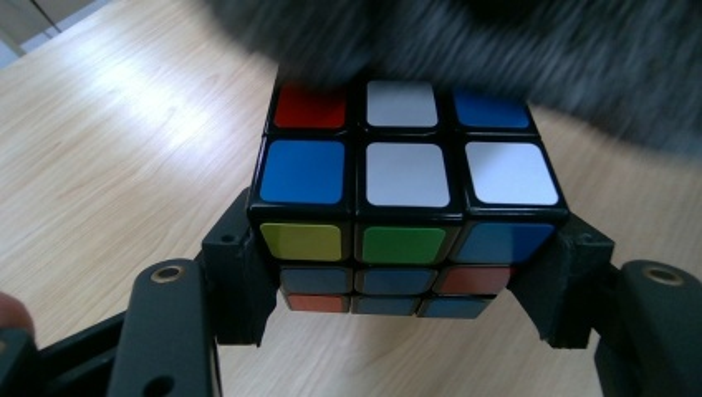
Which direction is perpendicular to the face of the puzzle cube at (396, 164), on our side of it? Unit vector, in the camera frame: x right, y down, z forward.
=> [-0.02, -0.50, -0.87]
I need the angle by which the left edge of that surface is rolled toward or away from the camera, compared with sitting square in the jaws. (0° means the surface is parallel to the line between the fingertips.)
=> 1 deg away from the camera
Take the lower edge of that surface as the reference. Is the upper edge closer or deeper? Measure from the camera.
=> Deeper
